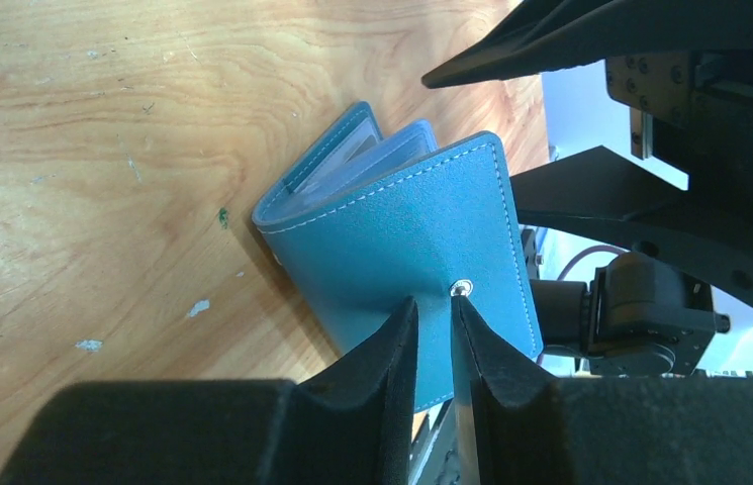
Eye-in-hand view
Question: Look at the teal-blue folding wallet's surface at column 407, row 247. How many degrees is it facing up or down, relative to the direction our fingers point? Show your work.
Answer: Normal (right, down, forward): x=0.15, y=0.49, z=-0.86
Fingers: x=0.11, y=-0.76, z=0.64
Result: Up by 19 deg

